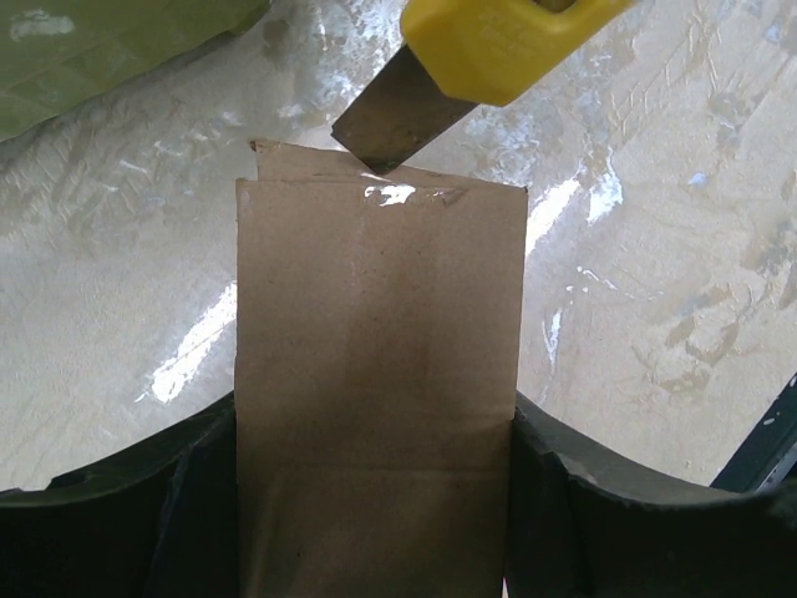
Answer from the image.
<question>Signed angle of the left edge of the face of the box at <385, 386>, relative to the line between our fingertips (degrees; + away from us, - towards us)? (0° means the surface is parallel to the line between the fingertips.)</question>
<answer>-1</answer>
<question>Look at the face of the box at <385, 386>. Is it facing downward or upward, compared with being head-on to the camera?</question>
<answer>Downward</answer>
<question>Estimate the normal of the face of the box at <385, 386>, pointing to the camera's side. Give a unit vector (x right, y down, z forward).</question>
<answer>x=0.02, y=0.11, z=-0.99</answer>
